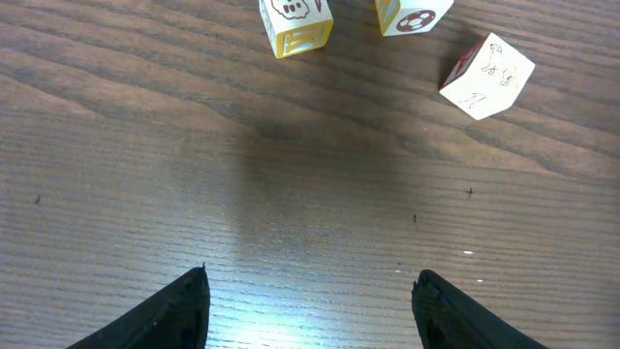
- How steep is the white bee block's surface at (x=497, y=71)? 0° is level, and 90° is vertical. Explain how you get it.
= Normal (right, down, forward): (0.10, -0.07, -0.99)
Up: (0.11, -0.08, -0.99)
Result: 1 degree.
